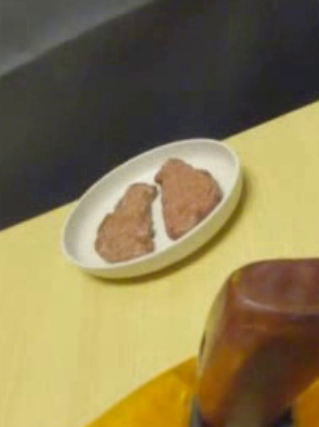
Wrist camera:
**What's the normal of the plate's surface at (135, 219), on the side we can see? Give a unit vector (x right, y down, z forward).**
[-0.49, -0.70, -0.52]

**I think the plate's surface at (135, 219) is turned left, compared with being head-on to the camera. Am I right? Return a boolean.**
True

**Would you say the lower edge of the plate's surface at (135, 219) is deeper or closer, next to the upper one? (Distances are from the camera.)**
Closer

